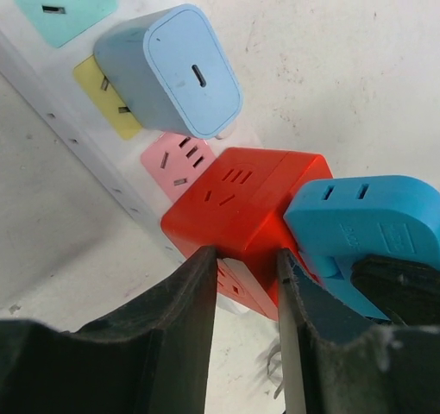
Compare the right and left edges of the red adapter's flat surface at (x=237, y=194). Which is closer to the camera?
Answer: Right
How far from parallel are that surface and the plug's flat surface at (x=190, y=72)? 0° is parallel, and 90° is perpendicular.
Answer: 90 degrees
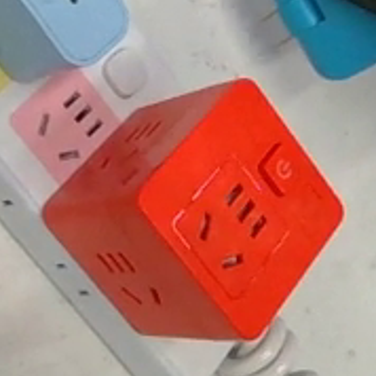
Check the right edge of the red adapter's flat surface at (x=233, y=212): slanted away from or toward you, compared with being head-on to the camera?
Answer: Away
